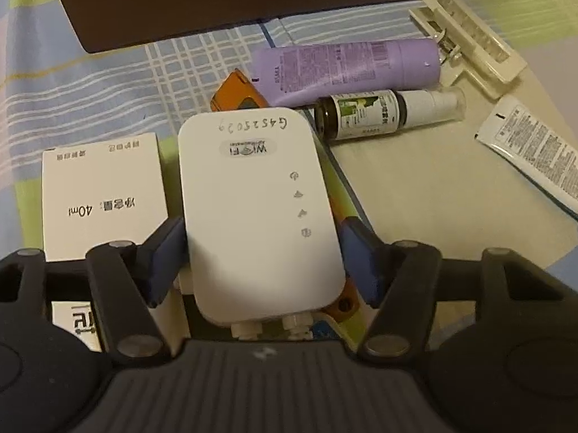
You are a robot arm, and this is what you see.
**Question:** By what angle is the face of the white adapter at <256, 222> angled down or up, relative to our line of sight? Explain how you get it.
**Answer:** Normal (right, down, forward): (0.09, -0.30, -0.95)
Result: up by 16 degrees

